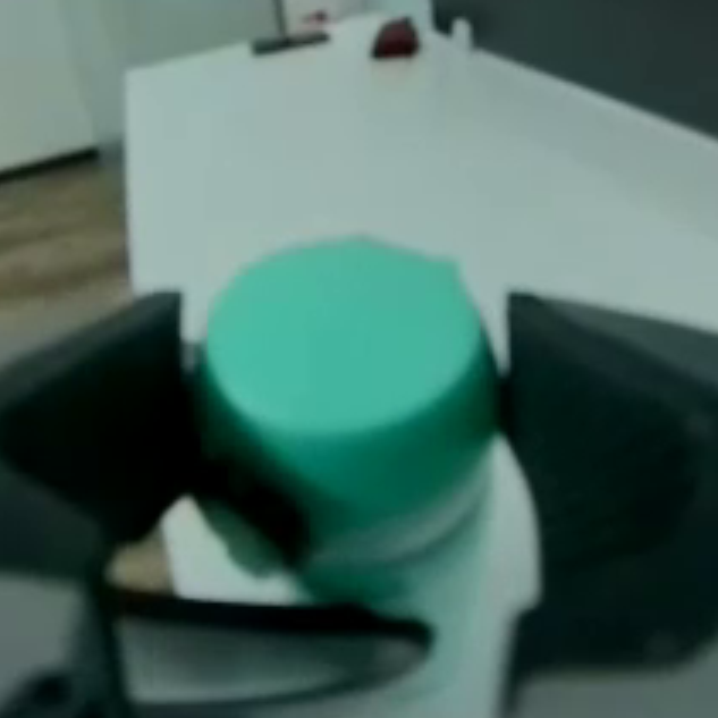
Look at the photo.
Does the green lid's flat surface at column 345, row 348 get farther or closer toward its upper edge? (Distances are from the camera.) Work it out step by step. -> Normal (right, down, forward): x=0.01, y=-0.55, z=-0.84
Result: farther
